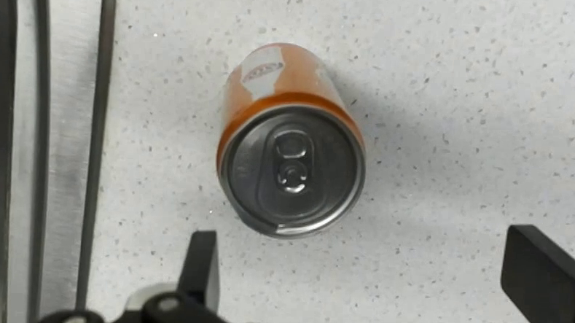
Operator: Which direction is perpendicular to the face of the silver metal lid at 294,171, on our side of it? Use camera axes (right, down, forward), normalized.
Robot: [0.10, 0.33, -0.94]
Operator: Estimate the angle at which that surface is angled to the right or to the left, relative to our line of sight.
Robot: 7° to the right
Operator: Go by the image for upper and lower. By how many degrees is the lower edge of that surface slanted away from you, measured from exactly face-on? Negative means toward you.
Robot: 21
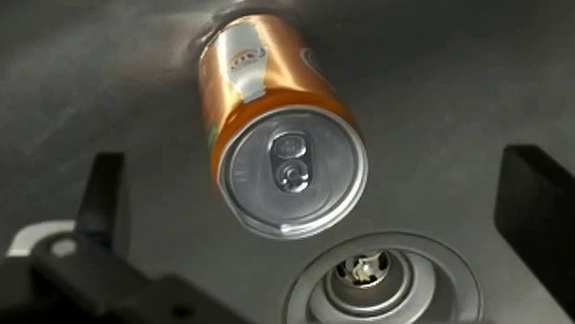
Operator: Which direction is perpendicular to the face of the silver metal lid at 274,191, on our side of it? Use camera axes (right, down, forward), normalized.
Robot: [0.08, 0.40, -0.91]
